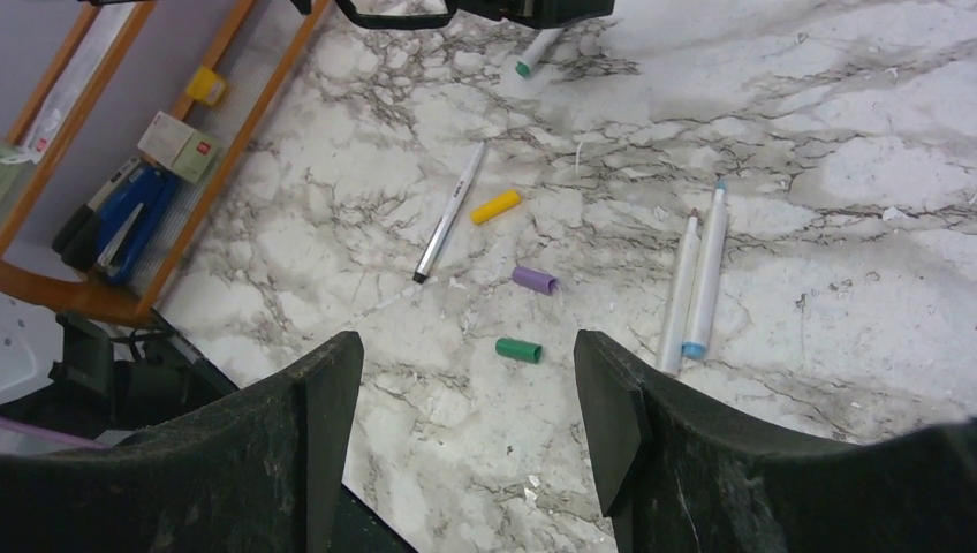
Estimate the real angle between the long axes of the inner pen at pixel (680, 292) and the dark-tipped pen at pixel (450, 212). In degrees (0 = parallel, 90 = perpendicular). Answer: 10 deg
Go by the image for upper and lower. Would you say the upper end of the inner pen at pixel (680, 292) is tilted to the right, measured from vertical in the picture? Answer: Yes
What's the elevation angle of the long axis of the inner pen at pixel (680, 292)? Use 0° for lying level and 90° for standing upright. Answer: 3 deg
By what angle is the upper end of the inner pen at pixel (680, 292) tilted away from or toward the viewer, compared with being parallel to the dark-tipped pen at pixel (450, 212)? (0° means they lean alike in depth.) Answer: Toward by 2 deg
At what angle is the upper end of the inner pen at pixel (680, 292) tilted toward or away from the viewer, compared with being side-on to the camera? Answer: Away by 12 deg
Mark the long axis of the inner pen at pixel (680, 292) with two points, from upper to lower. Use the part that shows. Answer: (695, 211) and (665, 373)
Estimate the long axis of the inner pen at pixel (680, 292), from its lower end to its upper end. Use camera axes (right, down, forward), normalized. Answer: [0.24, -0.96, 0.16]
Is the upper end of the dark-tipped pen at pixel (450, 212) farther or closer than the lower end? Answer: Farther
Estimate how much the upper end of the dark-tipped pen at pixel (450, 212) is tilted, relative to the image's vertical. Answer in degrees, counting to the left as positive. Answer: -25
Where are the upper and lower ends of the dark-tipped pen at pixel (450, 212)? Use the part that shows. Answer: (484, 141) and (417, 282)
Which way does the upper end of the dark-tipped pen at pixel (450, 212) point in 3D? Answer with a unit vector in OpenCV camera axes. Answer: [0.41, -0.90, 0.14]
